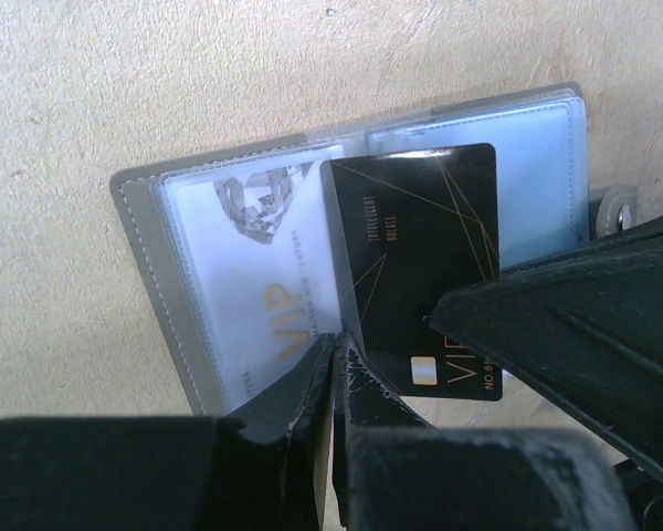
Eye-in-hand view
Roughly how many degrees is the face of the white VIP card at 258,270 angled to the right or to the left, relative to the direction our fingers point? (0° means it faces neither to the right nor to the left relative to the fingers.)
right by 19°
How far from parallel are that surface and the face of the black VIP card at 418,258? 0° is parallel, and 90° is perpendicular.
29°
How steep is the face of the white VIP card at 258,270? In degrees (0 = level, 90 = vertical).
1°
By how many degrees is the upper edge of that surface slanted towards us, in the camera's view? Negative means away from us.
15
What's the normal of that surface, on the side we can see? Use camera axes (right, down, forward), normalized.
[0.23, 0.25, -0.94]
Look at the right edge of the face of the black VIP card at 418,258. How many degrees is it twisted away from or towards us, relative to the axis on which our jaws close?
towards by 13°
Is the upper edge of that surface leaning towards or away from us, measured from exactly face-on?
towards
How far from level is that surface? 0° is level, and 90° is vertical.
30°
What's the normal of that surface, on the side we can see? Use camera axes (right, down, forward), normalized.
[-0.27, 0.28, -0.92]
